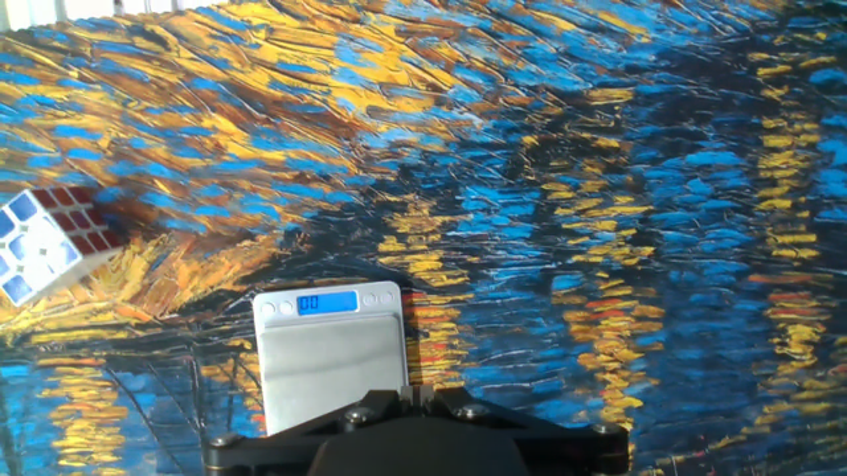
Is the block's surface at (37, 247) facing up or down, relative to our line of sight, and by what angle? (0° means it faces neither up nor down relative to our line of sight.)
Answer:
7 degrees down.
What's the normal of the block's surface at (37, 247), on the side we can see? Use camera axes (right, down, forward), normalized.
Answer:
(0.03, 0.10, -0.99)
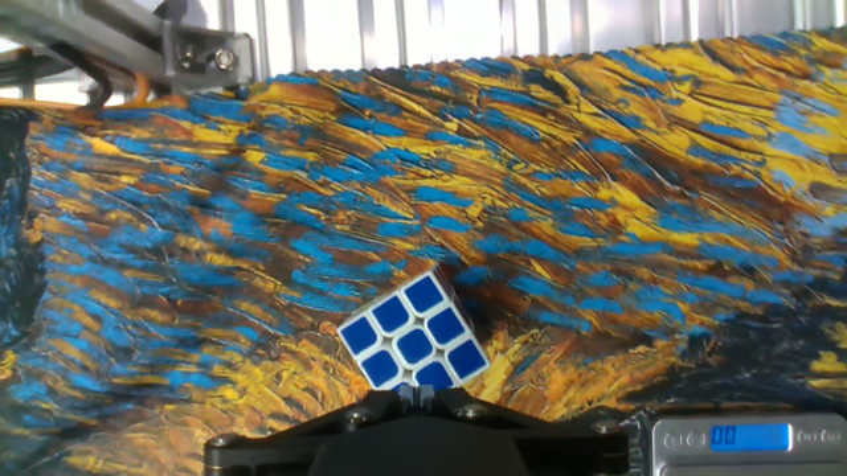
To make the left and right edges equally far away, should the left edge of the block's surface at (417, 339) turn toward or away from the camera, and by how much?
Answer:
Turn it 4 degrees toward the camera.
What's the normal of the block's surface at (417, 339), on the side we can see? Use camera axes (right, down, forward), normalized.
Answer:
(-0.05, 0.01, -1.00)
